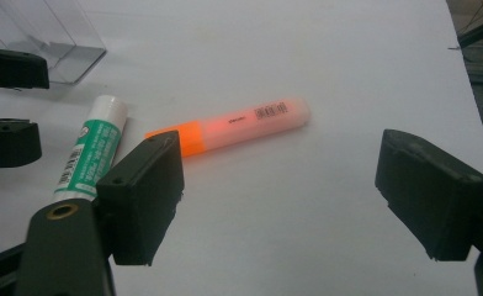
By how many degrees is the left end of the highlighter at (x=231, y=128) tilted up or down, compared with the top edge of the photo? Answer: 15° down
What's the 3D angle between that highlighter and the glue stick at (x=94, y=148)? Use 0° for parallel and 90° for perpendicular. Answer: 76°
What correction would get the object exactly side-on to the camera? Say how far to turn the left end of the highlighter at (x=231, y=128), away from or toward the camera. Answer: Turn it 1° away from the camera
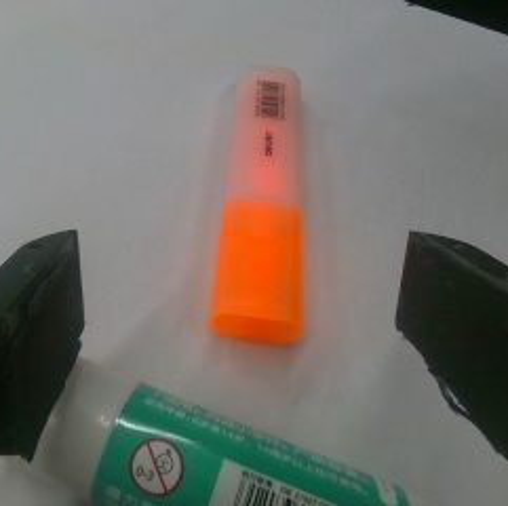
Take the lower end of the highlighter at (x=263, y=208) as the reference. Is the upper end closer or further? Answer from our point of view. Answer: Further
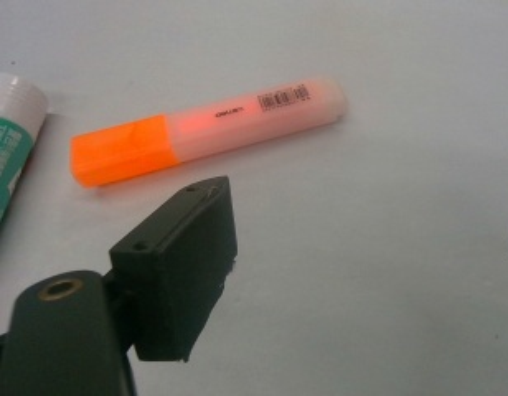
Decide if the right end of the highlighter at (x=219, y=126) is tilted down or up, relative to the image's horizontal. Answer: Up
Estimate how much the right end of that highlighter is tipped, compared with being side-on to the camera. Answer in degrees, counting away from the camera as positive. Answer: -5
